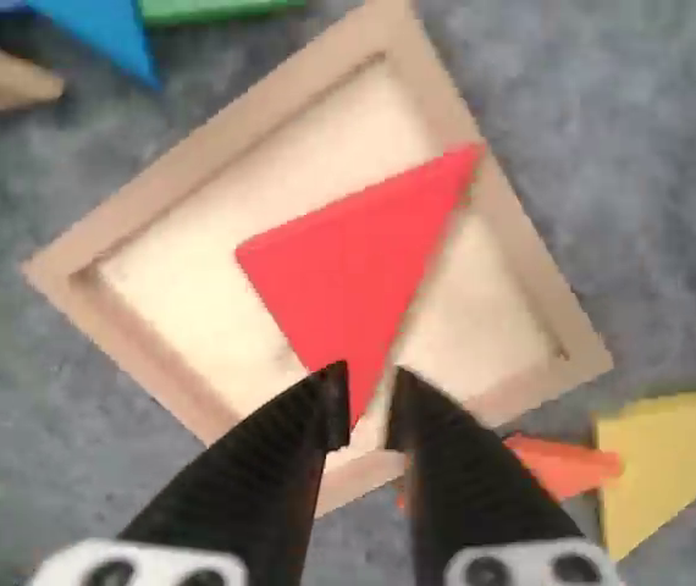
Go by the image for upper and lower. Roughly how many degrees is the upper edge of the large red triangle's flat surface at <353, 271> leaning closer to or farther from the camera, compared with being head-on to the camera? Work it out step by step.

Normal (right, down, forward): x=-0.01, y=0.44, z=-0.90
Result: 24° closer

